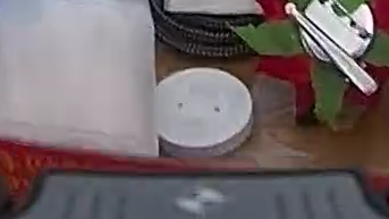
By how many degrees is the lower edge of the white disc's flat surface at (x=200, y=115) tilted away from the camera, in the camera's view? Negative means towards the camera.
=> -36
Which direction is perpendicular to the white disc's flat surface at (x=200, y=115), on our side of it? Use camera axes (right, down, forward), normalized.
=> x=-0.07, y=-0.59, z=-0.80
